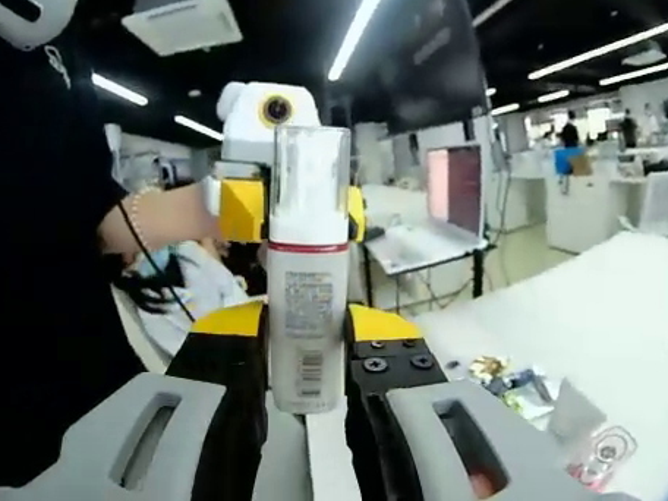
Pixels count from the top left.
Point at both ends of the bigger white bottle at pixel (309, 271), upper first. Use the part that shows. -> (313, 127) and (303, 414)
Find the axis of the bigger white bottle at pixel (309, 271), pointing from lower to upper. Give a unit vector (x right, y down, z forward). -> [0.04, -0.99, -0.17]
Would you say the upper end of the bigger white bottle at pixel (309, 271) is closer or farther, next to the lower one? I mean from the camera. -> Closer.
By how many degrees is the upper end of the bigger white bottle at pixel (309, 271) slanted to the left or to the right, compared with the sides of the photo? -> 2° right.
